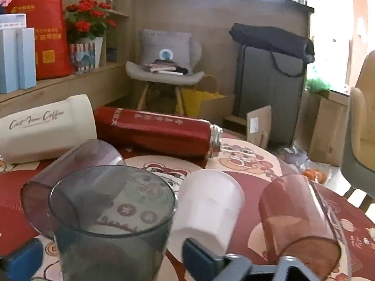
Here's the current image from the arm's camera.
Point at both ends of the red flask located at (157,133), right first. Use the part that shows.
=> (220,145) and (92,124)
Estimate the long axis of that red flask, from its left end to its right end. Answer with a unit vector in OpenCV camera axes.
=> (0.99, 0.17, -0.02)
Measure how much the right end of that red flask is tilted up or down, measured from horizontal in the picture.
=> down by 9 degrees
